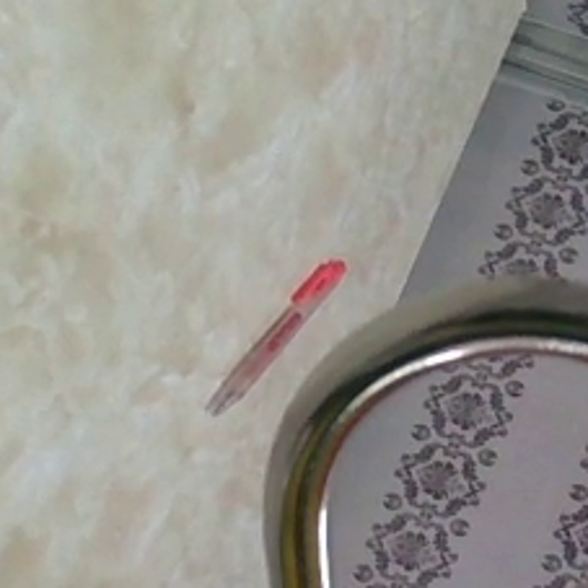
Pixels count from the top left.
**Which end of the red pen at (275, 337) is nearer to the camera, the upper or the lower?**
the lower end

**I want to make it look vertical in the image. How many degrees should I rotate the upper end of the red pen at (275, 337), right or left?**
turn it left by 40°

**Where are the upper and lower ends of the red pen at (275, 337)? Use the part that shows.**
(340, 260) and (211, 415)

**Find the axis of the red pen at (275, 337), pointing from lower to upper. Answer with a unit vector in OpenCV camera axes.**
x=0.46, y=-0.52, z=0.72

